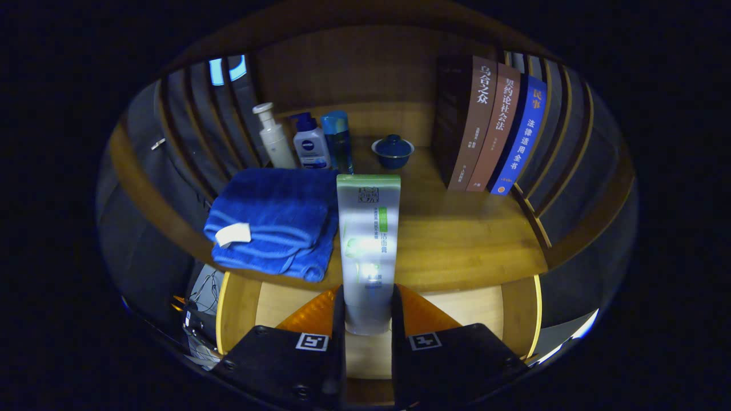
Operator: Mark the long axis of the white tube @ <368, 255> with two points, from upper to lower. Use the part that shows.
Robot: <368, 174> and <369, 334>
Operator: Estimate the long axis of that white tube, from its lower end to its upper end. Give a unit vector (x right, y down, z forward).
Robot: [-0.01, -0.99, -0.11]
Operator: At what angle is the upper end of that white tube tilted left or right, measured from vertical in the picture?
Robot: 0°
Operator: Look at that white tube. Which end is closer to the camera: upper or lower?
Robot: Upper
